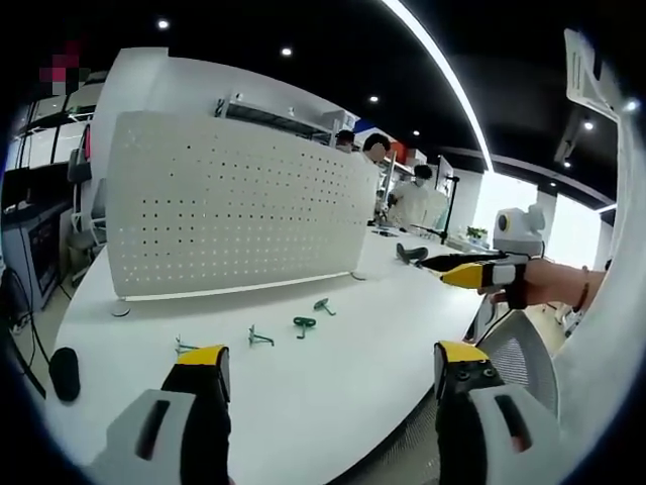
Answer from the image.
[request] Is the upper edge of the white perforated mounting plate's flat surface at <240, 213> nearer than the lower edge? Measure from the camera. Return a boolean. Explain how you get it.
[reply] Normal (right, down, forward): (0.62, 0.31, -0.72)
Result: true
